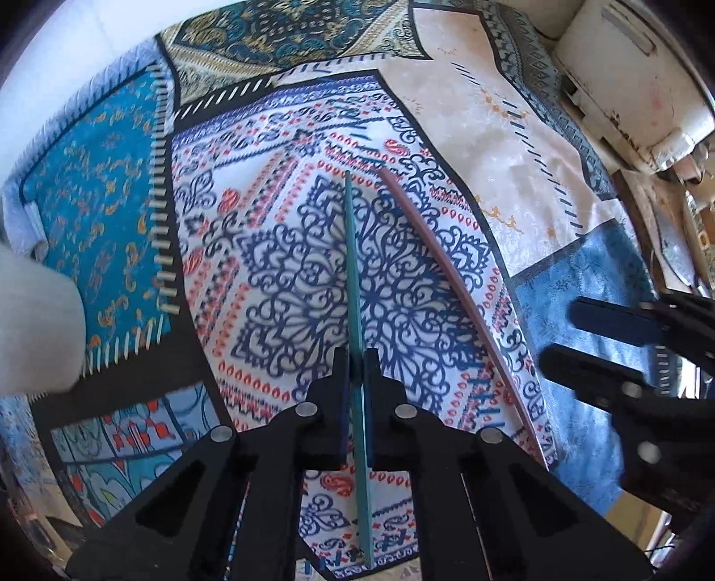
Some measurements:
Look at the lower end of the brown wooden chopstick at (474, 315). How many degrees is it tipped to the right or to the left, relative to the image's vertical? To the right by 29°
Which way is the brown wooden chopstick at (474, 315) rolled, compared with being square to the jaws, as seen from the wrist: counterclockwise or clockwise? Counterclockwise
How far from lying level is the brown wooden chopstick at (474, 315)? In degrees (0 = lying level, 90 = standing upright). 2°
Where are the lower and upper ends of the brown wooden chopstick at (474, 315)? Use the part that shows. (545, 470) and (380, 168)
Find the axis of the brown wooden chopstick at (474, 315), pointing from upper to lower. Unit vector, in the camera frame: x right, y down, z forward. [0.51, 0.85, -0.09]
